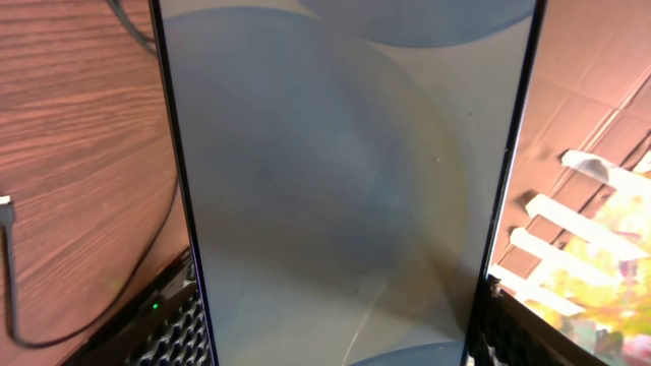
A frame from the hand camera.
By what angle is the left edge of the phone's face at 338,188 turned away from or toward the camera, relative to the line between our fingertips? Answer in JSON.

{"direction": "away", "degrees": 1}

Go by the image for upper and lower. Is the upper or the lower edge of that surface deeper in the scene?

The lower edge.

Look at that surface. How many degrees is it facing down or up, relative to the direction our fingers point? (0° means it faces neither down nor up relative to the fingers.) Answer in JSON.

{"direction": "up", "degrees": 6}

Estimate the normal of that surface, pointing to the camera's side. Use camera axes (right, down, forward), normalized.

(-0.03, 0.35, -0.94)

